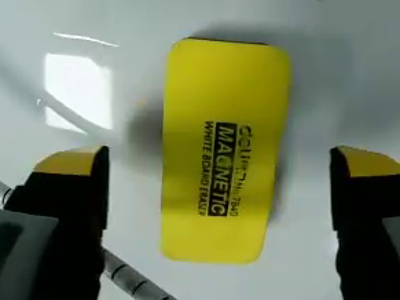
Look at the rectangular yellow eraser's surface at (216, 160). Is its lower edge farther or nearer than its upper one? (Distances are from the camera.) Farther
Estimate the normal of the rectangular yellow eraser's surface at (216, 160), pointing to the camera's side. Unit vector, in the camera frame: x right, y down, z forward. x=-0.02, y=0.36, z=-0.93
